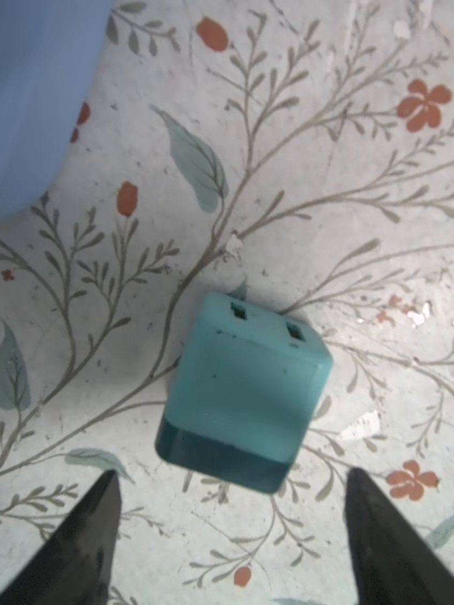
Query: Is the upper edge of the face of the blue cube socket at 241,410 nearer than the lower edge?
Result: yep
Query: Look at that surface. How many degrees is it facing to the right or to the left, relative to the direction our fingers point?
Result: right by 4°
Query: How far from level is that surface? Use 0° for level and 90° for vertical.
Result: 4°
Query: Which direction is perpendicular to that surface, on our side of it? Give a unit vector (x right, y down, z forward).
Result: x=0.06, y=0.31, z=-0.95
